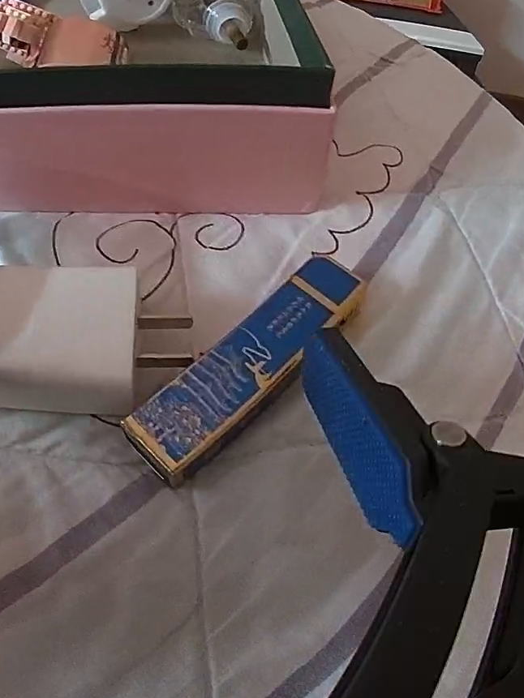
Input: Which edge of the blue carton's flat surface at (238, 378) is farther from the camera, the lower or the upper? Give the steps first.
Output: Normal (right, down, forward): (0.13, -0.44, -0.89)
Result: Upper.
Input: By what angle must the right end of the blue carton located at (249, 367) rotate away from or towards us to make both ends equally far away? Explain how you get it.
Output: Ends: right (344, 266); left (146, 461)
Axis, left to right (right, down, forward): (0.64, -0.64, 0.42)
Result: Turn it towards us by 24 degrees.
